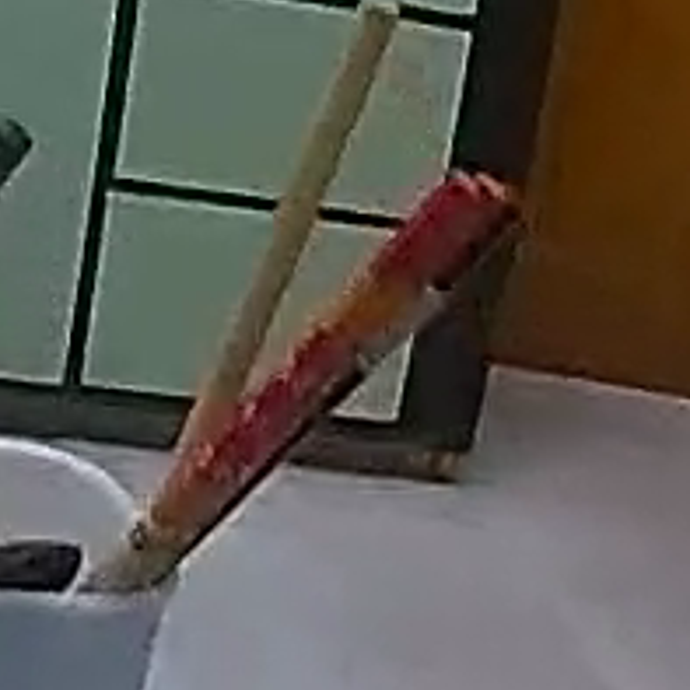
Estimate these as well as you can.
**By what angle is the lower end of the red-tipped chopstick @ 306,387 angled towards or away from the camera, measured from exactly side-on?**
Away by 25 degrees.

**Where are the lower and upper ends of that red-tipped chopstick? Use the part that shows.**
107,593 and 502,180

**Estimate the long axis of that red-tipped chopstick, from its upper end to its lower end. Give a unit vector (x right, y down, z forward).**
x=-0.64, y=0.66, z=0.39

